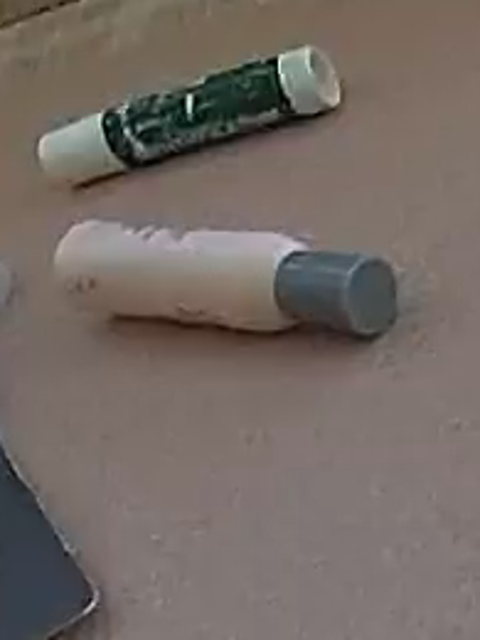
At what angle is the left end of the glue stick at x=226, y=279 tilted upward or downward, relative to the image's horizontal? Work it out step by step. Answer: Ends: left x=54, y=265; right x=396, y=301
Result: 6° up
